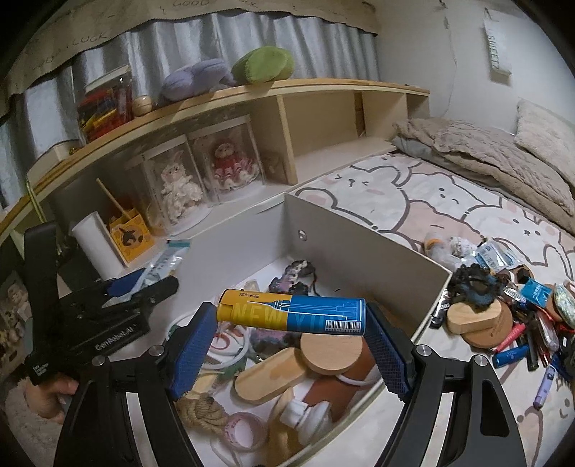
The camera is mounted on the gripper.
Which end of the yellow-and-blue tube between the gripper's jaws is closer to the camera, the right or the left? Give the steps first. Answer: Ends: right (365, 320); left (218, 300)
Axis, left to right (right, down, forward): (0.96, 0.05, -0.27)
Result: The right end.
